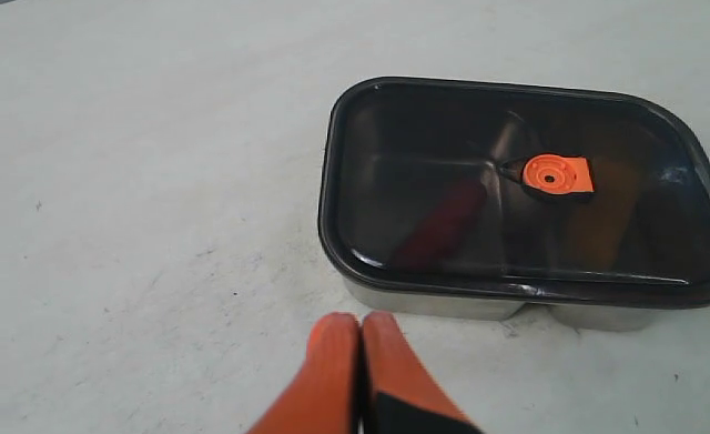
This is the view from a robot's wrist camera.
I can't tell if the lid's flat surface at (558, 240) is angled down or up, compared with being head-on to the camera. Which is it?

up

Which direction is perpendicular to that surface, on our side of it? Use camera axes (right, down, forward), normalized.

(-0.02, -0.59, -0.81)

